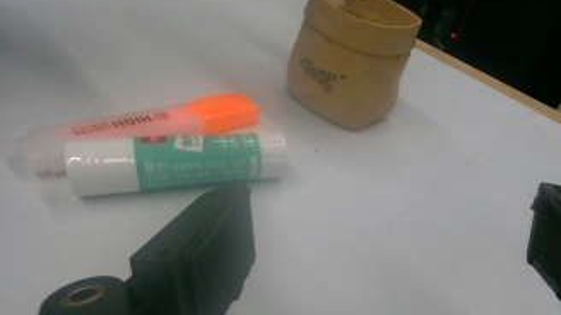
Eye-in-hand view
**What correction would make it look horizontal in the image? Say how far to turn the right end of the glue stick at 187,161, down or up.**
turn it 3 deg down

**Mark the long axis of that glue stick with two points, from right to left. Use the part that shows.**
286,156 and 65,168

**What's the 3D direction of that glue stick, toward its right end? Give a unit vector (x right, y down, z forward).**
[0.96, -0.06, 0.28]

